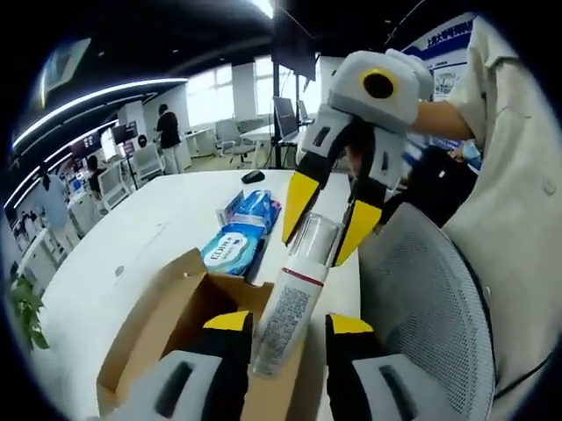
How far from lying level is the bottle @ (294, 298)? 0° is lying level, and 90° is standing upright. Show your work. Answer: Ends: upper (325, 217); lower (259, 375)
Axis, lower to upper (right, down, forward): [0.38, -0.89, 0.25]
Up: [-0.07, -0.85, -0.53]
Result: 36 deg.
